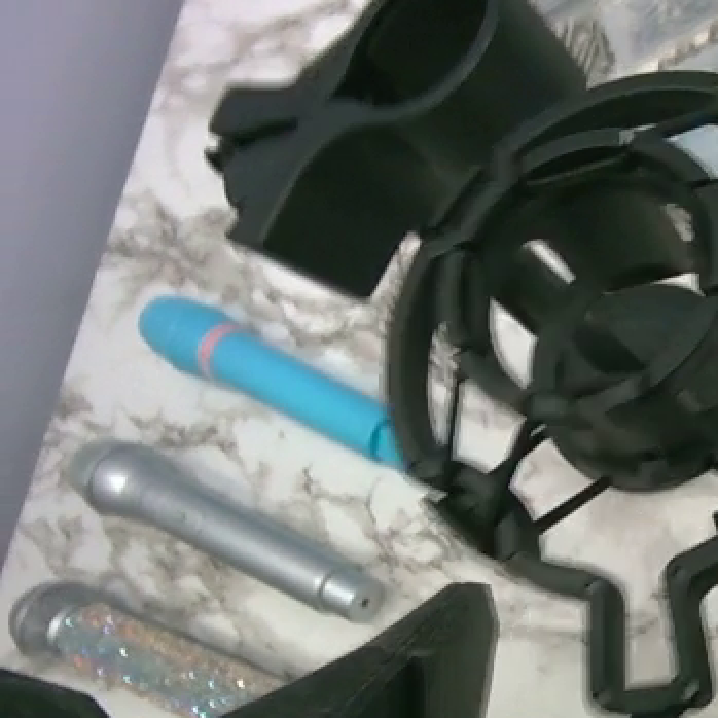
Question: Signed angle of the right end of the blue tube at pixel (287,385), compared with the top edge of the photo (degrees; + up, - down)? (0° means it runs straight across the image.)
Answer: -28

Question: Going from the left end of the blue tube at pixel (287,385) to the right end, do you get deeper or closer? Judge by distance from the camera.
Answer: Closer

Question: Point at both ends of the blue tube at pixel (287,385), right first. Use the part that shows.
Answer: (411,452) and (144,308)

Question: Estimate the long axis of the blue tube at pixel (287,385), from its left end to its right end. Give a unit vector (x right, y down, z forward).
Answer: [0.68, 0.34, -0.65]

